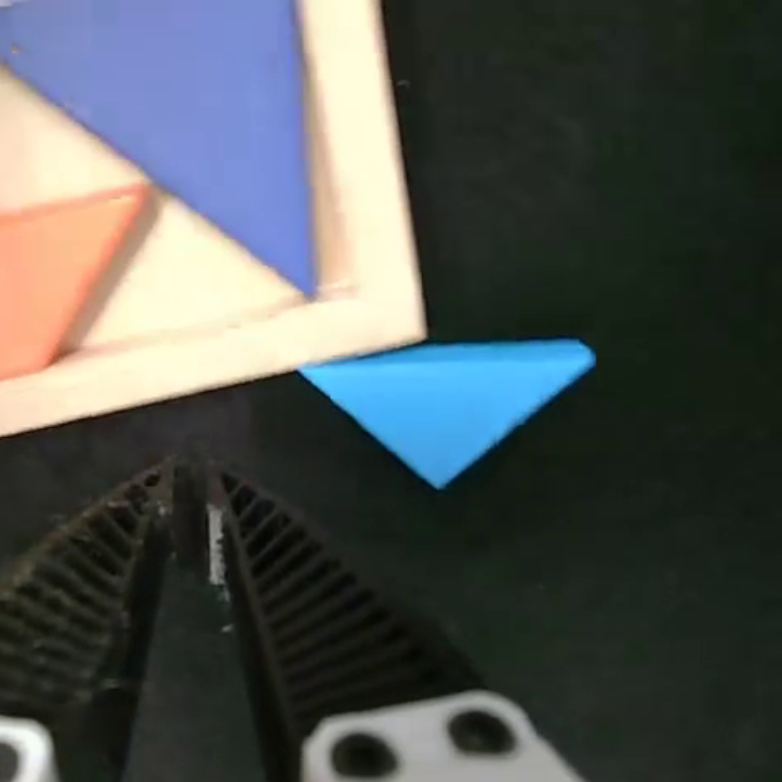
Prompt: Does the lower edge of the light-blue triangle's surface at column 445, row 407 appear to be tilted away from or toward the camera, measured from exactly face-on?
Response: Away from the camera.

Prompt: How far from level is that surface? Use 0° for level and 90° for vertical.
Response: 7°.

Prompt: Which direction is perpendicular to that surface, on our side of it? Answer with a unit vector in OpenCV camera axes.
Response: [0.06, 0.47, -0.88]

